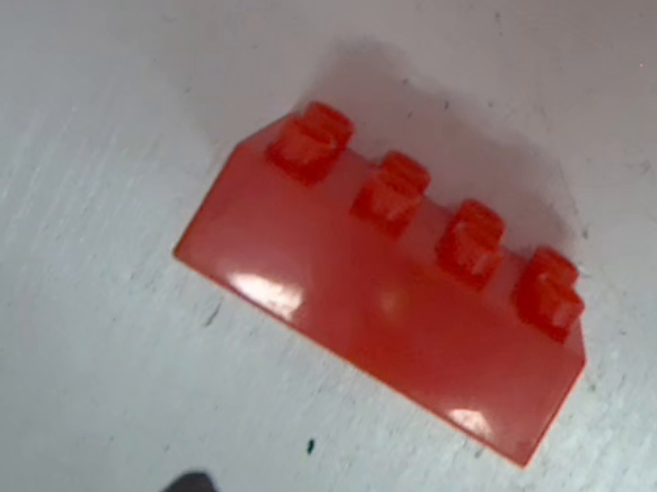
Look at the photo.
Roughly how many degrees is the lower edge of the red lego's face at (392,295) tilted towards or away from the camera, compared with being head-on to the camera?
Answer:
away from the camera by 19°
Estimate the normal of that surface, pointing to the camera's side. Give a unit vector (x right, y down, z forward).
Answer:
[-0.13, 0.27, -0.95]
